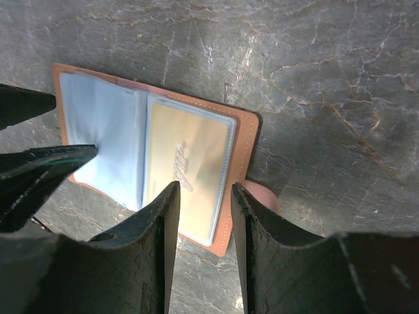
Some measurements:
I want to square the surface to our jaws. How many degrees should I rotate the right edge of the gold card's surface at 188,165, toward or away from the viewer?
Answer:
Turn it 27° away from the viewer.
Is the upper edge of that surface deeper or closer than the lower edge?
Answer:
Closer.
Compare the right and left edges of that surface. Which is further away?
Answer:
Left.
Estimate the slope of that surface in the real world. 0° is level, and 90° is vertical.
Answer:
1°.
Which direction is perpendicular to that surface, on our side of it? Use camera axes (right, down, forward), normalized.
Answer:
x=-0.44, y=0.32, z=-0.84
